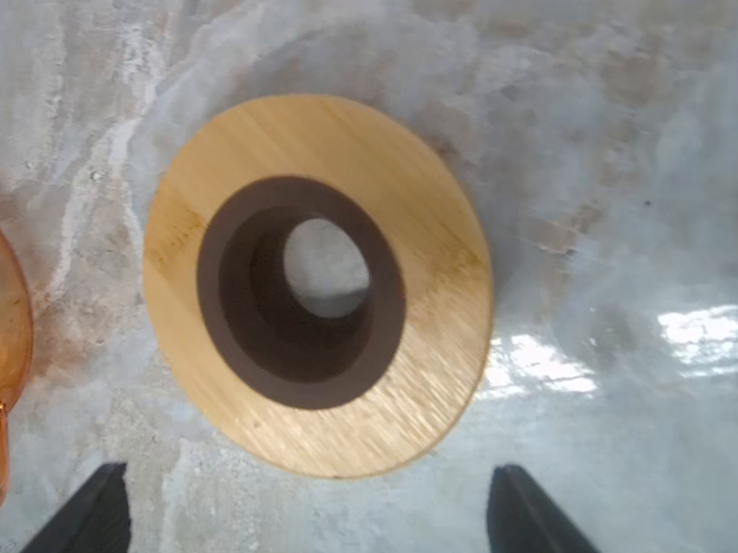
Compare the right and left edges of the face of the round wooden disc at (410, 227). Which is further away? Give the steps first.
Normal (right, down, forward): (-0.28, 0.29, -0.92)
Result: the left edge
